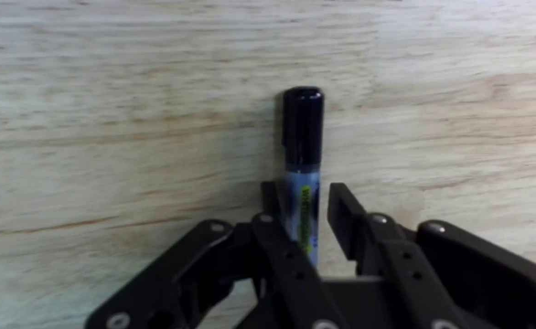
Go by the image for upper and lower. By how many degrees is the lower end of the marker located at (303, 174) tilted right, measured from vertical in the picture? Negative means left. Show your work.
Ends: lower (302, 264); upper (304, 86)
Result: -1

